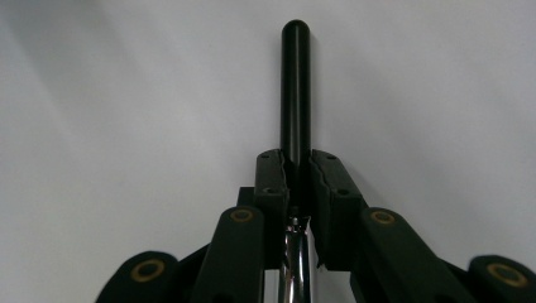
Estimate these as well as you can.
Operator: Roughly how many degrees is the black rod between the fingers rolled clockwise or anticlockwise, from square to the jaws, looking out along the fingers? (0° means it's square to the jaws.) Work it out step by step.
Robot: Ends: upper (294, 20); lower (297, 213)
Axis, lower to upper (right, down, forward): (0.00, -1.00, 0.09)
Fingers: (-0.01, -0.31, 0.95)
Result: 1 degree anticlockwise
